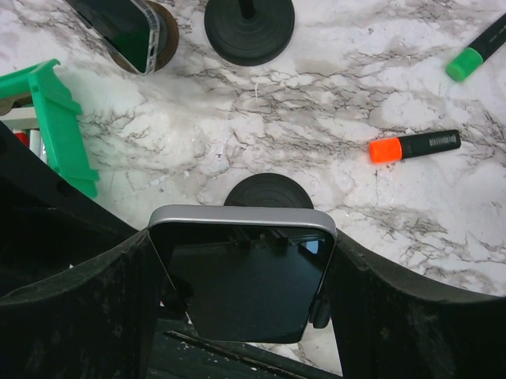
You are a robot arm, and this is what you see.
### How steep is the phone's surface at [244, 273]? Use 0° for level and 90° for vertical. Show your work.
Normal (right, down, forward): (-0.05, 0.67, -0.74)
Up: (-0.05, -0.03, -1.00)
Result: 44 degrees

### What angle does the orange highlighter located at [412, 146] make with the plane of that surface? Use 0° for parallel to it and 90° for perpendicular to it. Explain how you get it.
Ends: left [370, 153]; right [460, 139]
Axis, right to left (right, down, forward): (-0.99, 0.16, 0.01)
Other normal: (-0.05, 0.67, -0.74)
Result: 9 degrees

